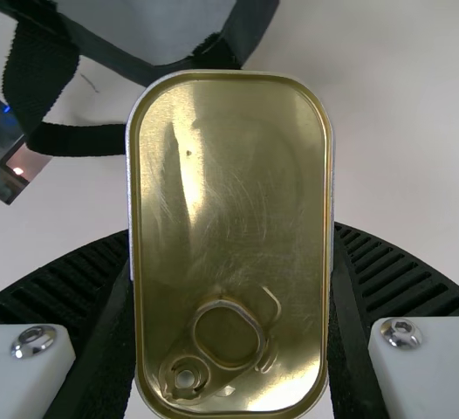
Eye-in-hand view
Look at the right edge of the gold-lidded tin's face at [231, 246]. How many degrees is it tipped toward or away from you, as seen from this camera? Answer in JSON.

{"direction": "toward", "degrees": 2}

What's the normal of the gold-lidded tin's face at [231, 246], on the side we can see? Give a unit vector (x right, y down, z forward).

(-0.04, 0.02, -1.00)

